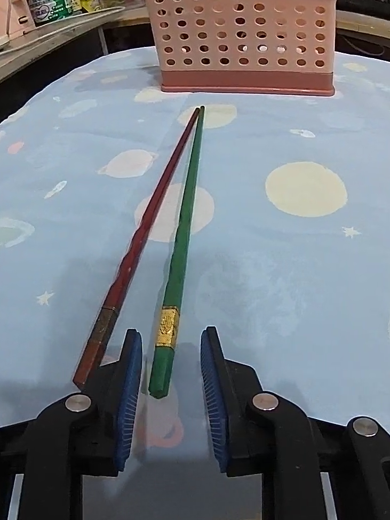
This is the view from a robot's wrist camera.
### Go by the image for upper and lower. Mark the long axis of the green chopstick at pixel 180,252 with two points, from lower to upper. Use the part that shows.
157,398 and 202,105

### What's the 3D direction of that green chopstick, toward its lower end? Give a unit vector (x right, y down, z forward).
[-0.09, 0.77, -0.63]

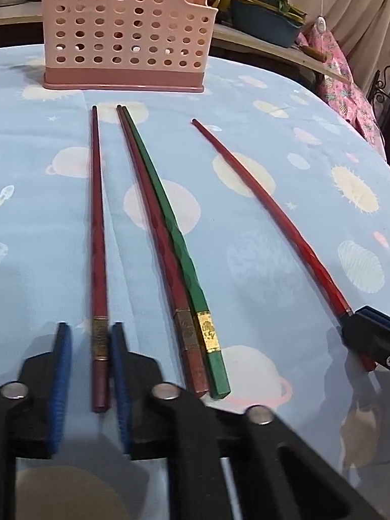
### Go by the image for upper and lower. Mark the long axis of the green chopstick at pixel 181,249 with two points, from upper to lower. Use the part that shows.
123,106 and 224,397

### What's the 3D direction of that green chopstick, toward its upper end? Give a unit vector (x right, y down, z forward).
[-0.30, -0.79, 0.53]

